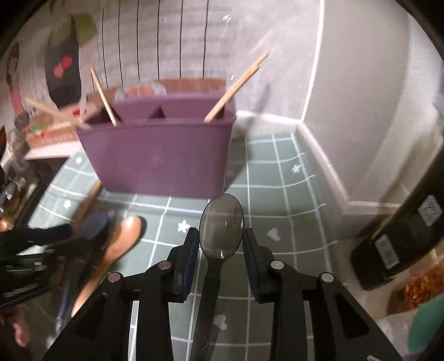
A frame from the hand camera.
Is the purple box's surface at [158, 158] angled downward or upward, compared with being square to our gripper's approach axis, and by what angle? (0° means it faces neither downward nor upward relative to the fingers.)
33° downward
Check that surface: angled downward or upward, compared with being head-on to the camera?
Downward
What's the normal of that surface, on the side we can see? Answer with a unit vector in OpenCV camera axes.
(-0.03, 0.71, -0.71)
